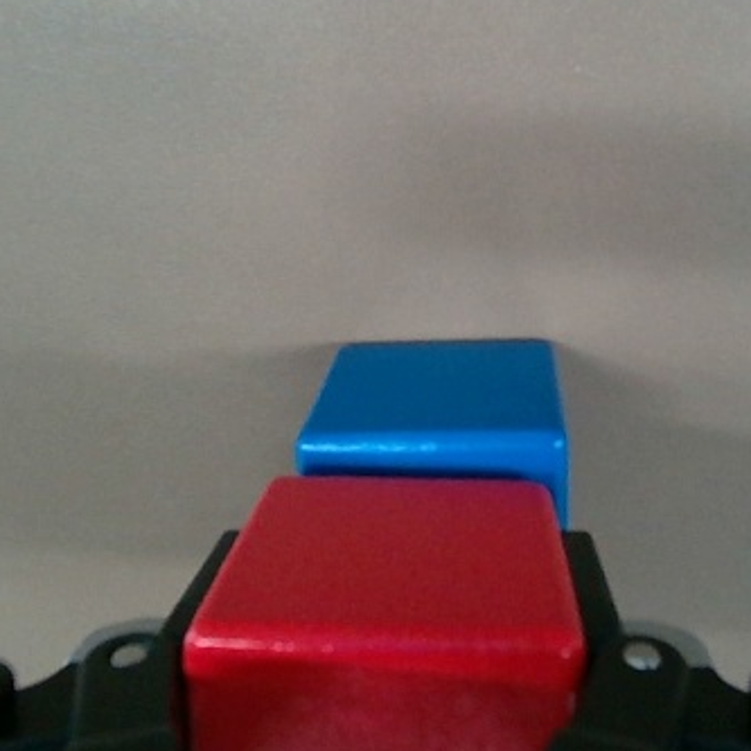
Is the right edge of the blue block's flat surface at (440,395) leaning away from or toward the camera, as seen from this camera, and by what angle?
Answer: 6 deg toward the camera.
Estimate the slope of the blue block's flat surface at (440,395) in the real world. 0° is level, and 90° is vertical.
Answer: 89 deg.
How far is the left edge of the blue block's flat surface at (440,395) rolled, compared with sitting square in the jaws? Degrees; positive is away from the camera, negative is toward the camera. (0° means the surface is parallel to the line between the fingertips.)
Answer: 1
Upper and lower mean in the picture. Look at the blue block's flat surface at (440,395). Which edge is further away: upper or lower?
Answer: The upper edge.
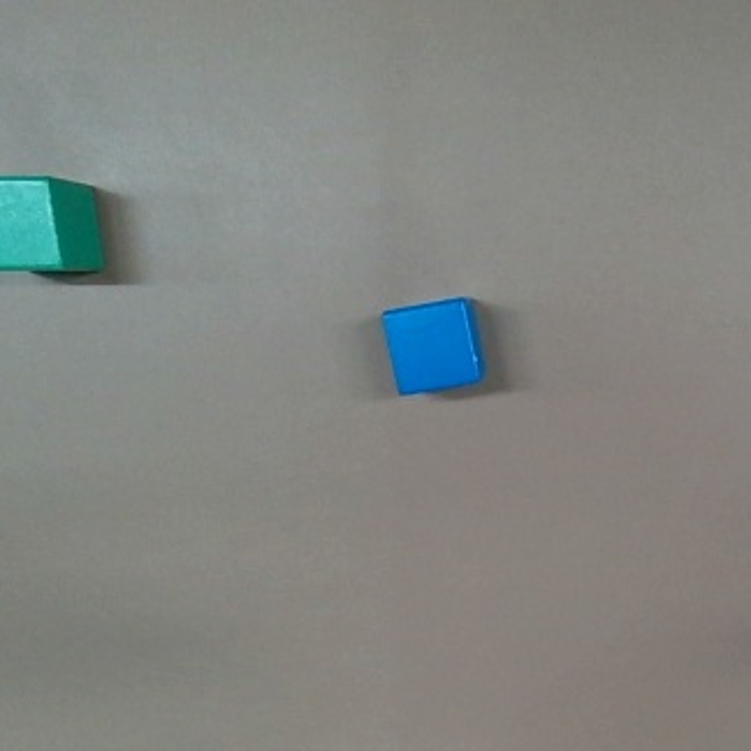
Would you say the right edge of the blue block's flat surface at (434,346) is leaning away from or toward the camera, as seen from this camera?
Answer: Toward the camera.
